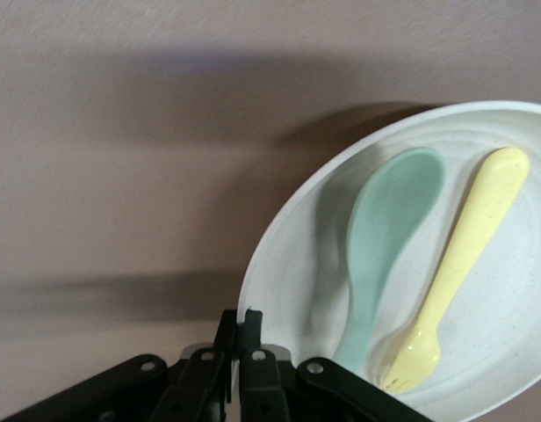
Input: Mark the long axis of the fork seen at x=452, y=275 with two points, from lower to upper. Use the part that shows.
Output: x=394, y=397 and x=512, y=147
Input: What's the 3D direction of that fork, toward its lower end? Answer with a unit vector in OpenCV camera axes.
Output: (-0.19, 0.91, 0.37)
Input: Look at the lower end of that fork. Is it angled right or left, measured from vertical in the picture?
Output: Left
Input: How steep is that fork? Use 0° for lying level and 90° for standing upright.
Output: 0 degrees
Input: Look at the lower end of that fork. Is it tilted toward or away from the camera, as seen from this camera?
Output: Away
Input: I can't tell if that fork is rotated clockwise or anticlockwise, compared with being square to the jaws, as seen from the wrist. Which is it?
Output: Clockwise
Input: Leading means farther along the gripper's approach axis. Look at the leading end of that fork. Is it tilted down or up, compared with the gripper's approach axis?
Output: Down
